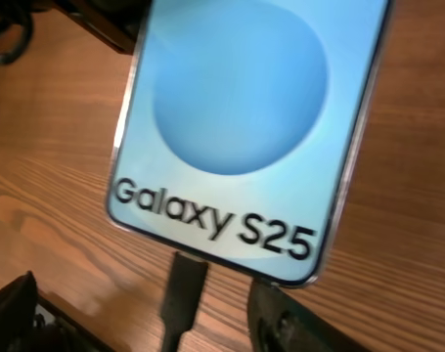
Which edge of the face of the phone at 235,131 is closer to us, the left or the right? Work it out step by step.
Normal (right, down, forward): x=-0.25, y=-0.07, z=-0.97
Result: the right edge

